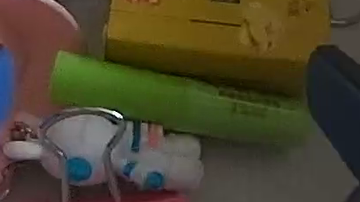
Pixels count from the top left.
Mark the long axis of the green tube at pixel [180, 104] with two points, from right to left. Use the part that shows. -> [309, 131] and [52, 73]
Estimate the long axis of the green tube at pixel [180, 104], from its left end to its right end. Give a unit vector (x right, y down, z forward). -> (0.96, 0.22, 0.16)
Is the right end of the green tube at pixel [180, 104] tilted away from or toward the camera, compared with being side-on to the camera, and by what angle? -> away from the camera by 9 degrees
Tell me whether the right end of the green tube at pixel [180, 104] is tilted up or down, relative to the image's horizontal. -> down
